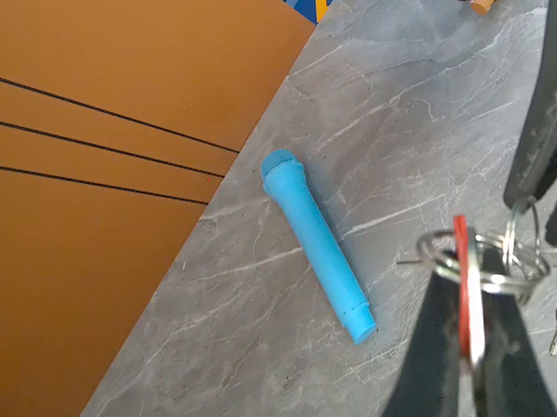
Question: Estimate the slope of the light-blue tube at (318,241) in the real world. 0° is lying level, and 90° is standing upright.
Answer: 4 degrees

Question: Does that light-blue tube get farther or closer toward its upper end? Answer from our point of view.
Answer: farther

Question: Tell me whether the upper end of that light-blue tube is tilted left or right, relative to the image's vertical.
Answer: left

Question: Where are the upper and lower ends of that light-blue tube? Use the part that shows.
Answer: (271,153) and (368,337)

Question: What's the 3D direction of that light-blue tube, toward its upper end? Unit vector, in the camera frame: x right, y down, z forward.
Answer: (-0.43, -0.75, 0.50)

